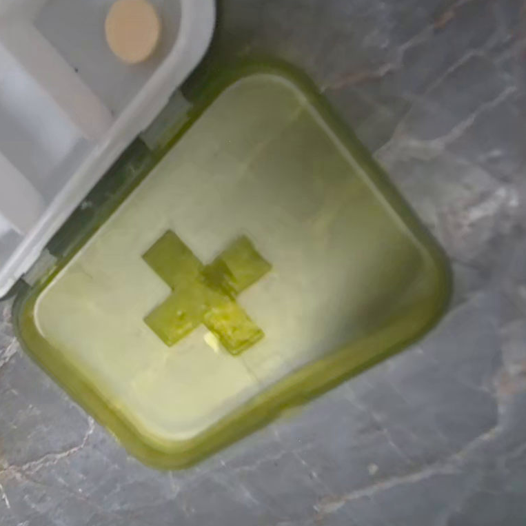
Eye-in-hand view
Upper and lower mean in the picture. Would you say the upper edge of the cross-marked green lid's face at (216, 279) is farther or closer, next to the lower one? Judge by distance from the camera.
closer
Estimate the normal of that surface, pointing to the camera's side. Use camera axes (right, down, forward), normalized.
[-0.03, 0.39, -0.92]
